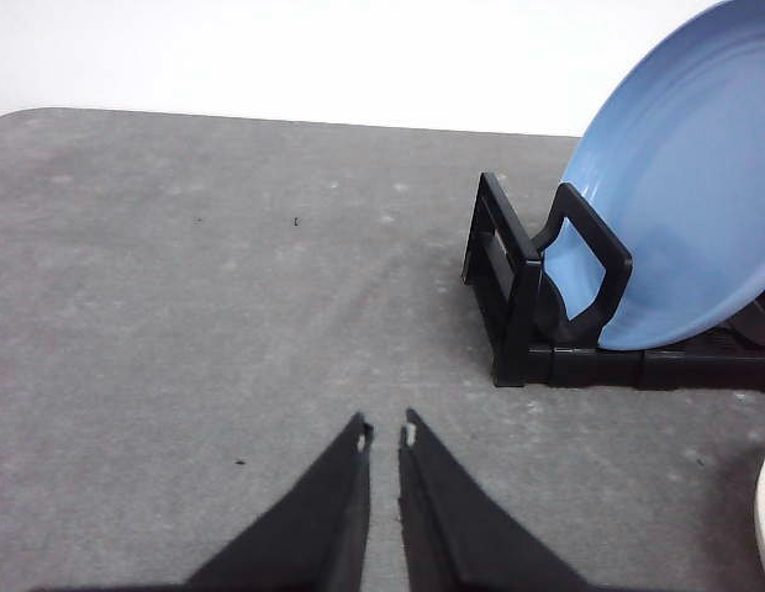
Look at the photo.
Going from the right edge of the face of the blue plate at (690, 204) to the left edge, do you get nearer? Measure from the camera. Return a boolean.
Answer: false
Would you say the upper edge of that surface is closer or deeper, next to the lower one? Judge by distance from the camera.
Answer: deeper
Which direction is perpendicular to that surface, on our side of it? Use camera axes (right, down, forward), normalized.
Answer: x=-0.92, y=-0.32, z=-0.24
